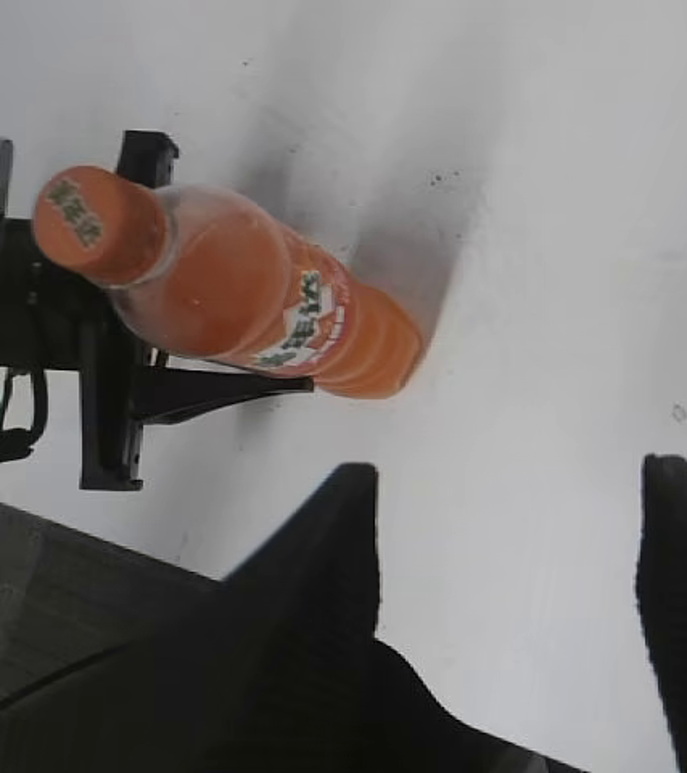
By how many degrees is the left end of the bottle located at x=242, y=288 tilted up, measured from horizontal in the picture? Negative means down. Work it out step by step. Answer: Ends: left x=37, y=199; right x=415, y=364
Result: 24
